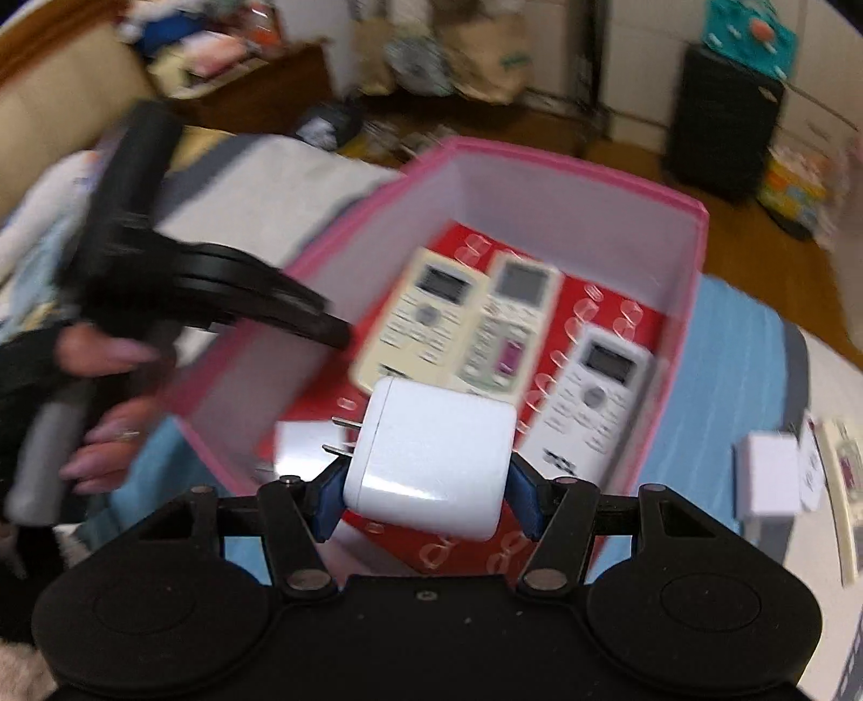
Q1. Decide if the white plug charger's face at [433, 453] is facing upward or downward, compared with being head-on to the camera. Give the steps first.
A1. Normal (right, down, forward): [0.01, -0.51, -0.86]
Result: Upward

